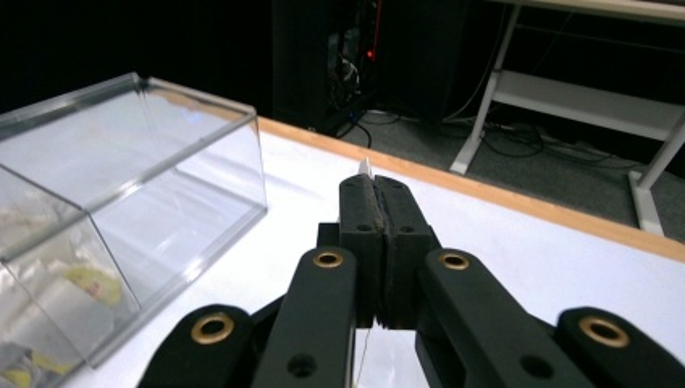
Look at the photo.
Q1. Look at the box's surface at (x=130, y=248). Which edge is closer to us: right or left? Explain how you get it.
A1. Normal (right, down, forward): [0.88, 0.35, -0.32]
Result: left

